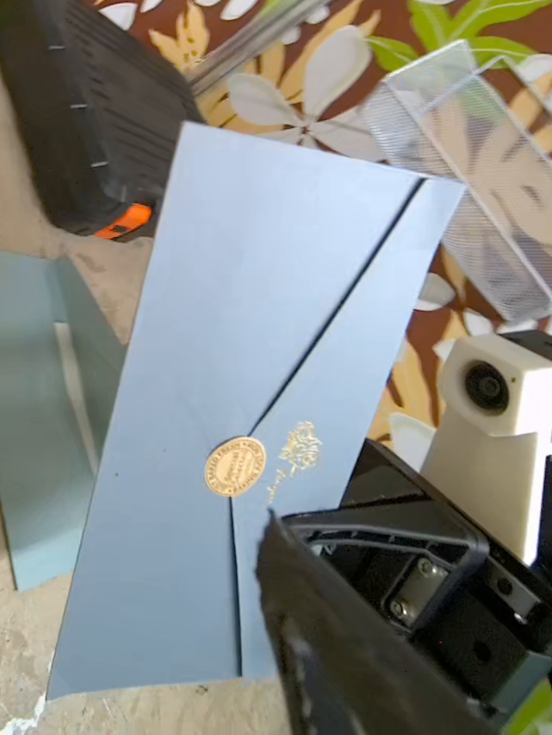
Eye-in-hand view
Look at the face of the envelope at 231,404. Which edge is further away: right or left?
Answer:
Right.
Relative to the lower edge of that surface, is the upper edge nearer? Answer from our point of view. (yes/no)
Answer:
Yes.
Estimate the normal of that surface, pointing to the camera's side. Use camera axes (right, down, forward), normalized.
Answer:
[0.51, 0.46, -0.73]
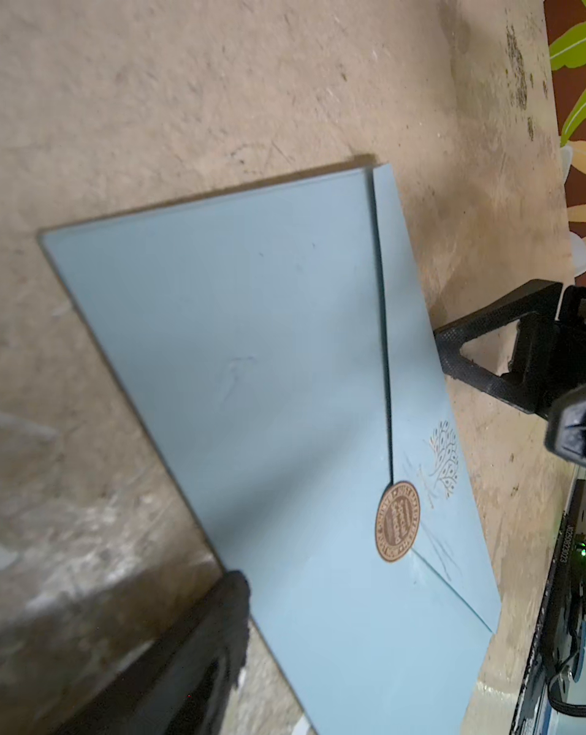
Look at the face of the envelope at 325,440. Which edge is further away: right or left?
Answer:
Right.
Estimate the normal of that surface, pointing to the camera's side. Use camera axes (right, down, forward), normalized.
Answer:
[0.65, -0.03, -0.76]
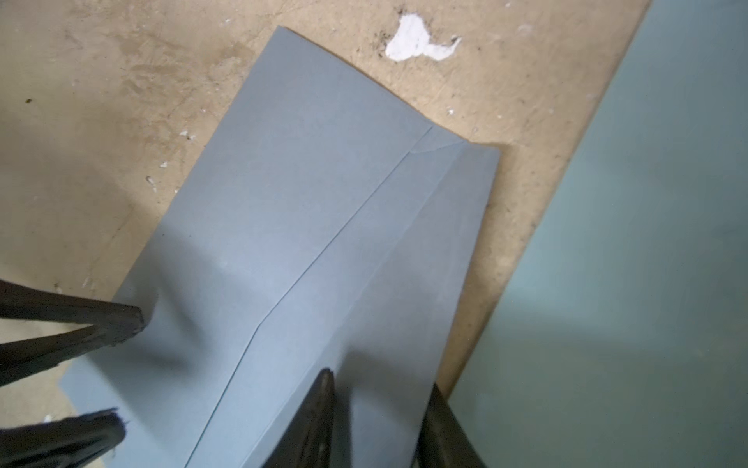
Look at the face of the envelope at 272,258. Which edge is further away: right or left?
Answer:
Left.
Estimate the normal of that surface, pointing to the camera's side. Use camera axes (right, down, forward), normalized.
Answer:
[-0.26, -0.13, -0.96]
